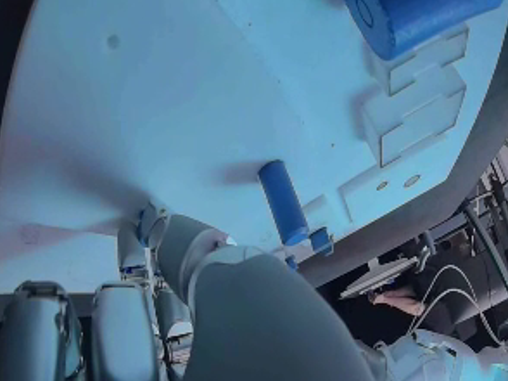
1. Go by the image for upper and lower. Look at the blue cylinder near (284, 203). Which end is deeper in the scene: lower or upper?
The upper end.
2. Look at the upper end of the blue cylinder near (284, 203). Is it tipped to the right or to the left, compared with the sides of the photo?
To the left.
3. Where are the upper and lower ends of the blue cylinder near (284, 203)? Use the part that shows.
(269, 163) and (297, 243)
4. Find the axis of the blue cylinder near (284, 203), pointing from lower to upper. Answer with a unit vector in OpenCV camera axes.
x=-0.31, y=-0.78, z=0.54
